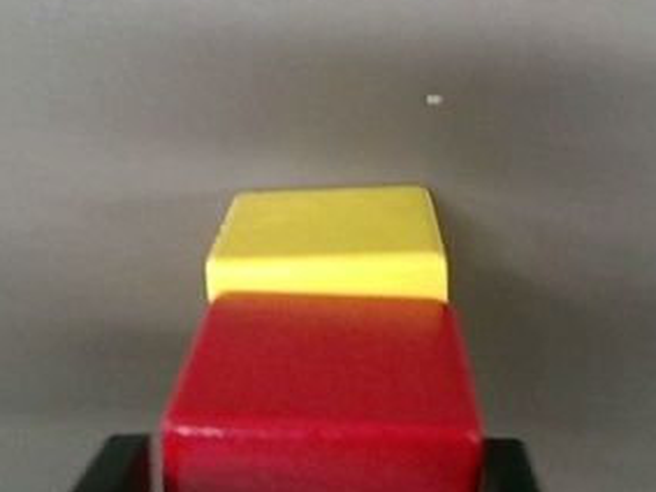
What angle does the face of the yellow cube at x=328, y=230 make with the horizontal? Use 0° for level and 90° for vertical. 89°.
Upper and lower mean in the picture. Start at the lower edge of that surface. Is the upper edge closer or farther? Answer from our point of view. Farther.
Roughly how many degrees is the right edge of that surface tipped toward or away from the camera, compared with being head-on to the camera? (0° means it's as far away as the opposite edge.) Toward by 4°.
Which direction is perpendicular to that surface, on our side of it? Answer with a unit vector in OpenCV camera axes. (-0.02, -0.93, -0.35)
